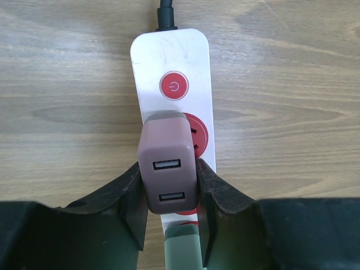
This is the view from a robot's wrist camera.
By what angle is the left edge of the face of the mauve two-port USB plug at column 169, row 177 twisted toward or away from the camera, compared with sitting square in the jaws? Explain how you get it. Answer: Normal (right, down, forward): [0.06, 0.40, -0.91]
Line between the fingertips: [1.00, -0.01, -0.01]
Result: Toward the camera by 4 deg.
